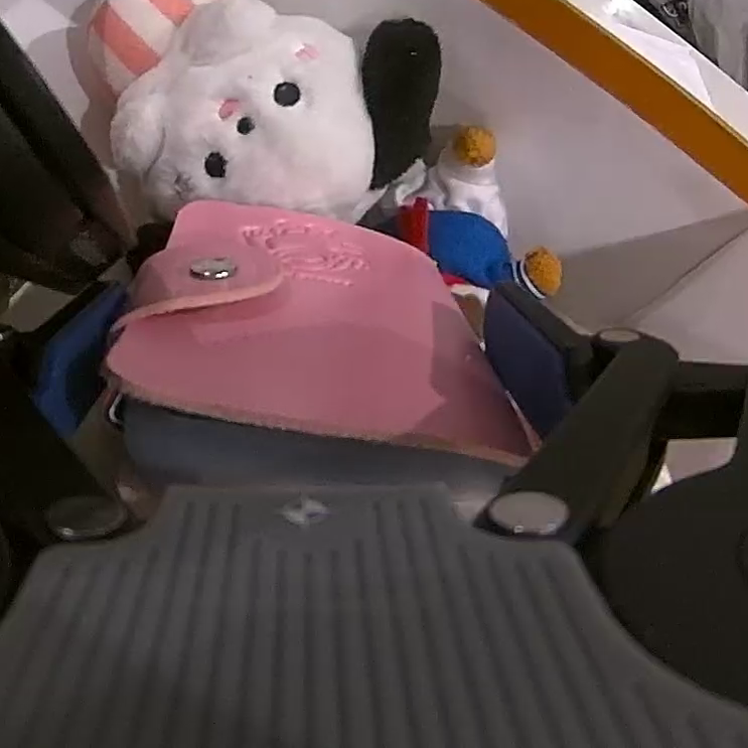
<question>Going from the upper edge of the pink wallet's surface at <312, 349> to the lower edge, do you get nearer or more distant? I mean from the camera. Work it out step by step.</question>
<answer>Normal (right, down, forward): x=0.19, y=-0.71, z=-0.67
Result: nearer</answer>
